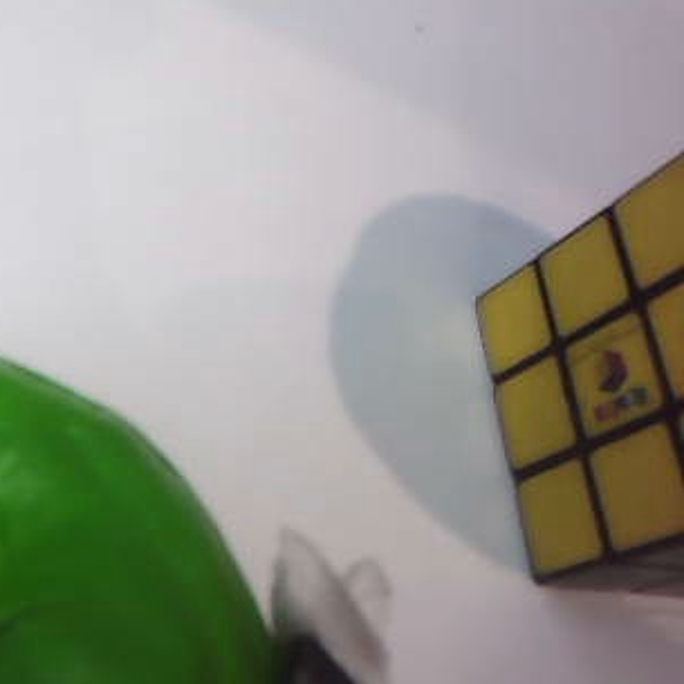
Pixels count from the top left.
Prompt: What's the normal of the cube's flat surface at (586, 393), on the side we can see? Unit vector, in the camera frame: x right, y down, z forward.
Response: [-0.86, -0.11, -0.50]

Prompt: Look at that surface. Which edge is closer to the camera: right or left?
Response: The right edge.

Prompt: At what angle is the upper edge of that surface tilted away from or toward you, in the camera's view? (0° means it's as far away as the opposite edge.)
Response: Away from me by 7 deg.

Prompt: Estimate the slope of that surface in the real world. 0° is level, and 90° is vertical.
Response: 90 deg.

